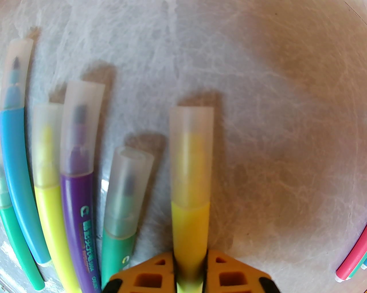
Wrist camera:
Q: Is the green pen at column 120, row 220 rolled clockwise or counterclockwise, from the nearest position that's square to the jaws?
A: clockwise
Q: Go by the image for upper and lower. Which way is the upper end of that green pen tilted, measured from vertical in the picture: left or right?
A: right
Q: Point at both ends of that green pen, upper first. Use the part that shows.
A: column 137, row 149 and column 109, row 289
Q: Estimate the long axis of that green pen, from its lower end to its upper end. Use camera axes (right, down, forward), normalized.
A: [0.29, -0.96, -0.03]
